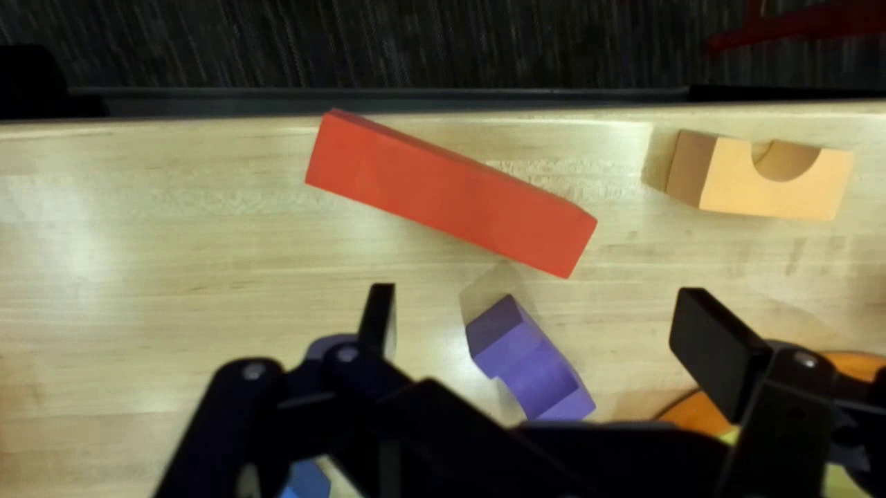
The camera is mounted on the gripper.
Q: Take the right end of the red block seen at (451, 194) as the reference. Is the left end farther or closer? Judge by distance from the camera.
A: Closer.
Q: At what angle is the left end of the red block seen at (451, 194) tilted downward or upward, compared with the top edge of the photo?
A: Upward by 22 deg.
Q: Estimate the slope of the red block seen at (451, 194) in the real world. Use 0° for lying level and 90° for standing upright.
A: 1 deg.
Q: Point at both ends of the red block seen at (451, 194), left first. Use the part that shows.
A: (315, 138) and (585, 249)
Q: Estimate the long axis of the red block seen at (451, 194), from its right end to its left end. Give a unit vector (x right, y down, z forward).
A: [-0.92, -0.35, -0.19]
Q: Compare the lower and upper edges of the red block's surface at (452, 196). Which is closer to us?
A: The upper edge.
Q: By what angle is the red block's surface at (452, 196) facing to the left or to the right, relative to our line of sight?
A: To the right by 5 deg.
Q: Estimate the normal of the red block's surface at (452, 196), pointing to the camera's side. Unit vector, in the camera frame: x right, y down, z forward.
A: [0.07, 0.31, -0.95]
